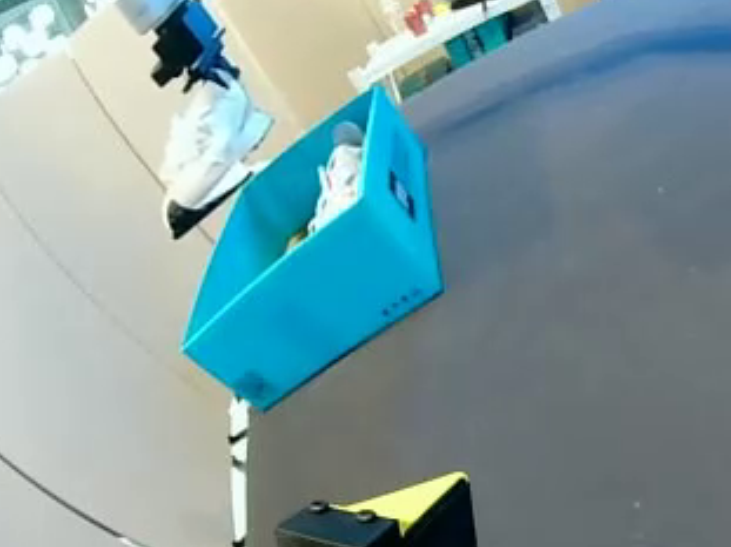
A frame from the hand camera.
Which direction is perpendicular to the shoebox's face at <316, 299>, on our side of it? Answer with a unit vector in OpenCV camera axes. [0.02, 0.62, -0.79]
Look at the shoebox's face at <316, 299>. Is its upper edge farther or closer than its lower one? Closer.
